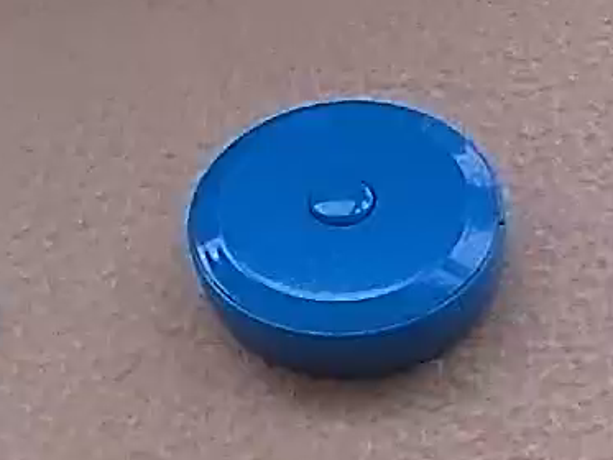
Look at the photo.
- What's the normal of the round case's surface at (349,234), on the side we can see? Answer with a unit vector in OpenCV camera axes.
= (-0.16, -0.62, -0.77)
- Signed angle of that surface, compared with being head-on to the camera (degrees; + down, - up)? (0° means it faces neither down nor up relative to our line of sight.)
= -38
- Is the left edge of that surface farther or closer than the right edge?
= Farther
